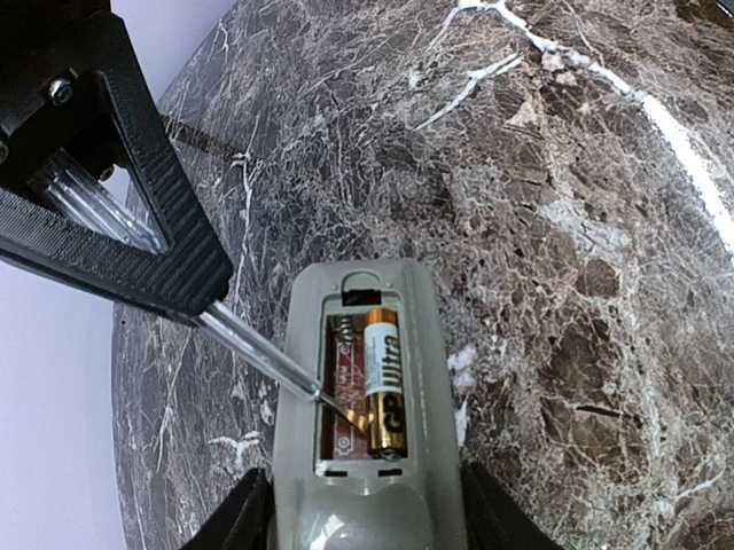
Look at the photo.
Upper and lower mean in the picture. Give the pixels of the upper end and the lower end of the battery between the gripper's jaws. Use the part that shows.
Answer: (380,308) and (387,459)
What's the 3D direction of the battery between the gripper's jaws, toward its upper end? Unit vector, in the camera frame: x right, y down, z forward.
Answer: (-0.03, -0.78, 0.63)
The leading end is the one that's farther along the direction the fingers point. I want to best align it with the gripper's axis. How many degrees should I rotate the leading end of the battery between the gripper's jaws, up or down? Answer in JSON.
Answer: {"turn": "down", "degrees": 27}
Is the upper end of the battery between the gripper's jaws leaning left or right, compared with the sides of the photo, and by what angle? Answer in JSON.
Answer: {"direction": "left", "degrees": 3}
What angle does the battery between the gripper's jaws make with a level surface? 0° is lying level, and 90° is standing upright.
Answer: 17°
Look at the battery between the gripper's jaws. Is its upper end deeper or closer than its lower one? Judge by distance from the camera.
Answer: Deeper
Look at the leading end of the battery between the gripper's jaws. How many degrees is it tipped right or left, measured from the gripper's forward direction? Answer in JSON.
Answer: {"direction": "none", "degrees": 0}
